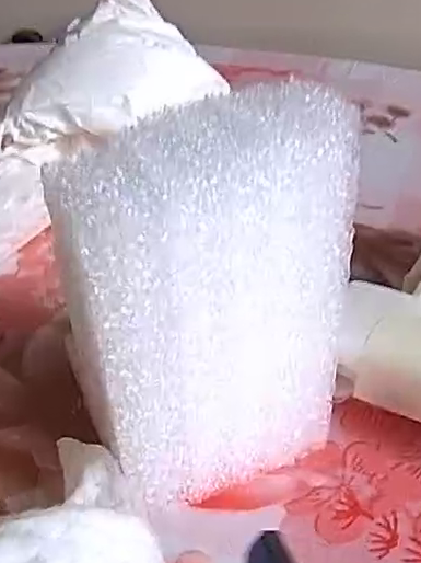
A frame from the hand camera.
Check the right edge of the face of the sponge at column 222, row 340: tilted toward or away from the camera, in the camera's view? away
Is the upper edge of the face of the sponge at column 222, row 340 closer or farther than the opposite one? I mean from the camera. closer
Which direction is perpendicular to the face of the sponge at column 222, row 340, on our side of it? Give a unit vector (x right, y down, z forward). x=0.38, y=0.56, z=-0.74
